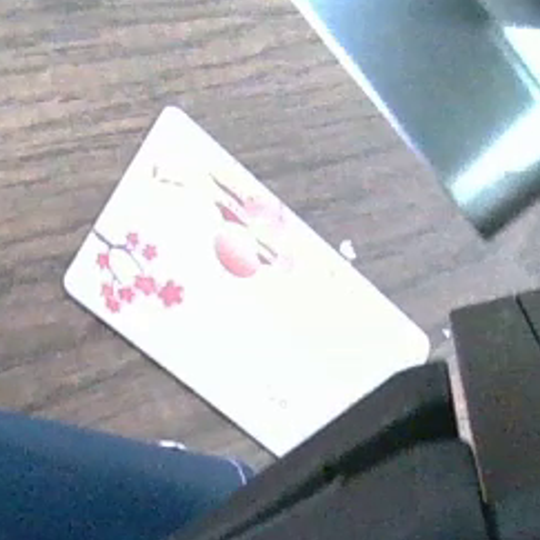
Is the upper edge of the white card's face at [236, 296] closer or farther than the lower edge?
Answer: Farther
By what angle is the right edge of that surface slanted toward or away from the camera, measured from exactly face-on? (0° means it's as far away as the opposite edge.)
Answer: Away by 38 degrees
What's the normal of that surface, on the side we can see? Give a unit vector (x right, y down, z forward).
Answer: [0.60, -0.36, -0.71]
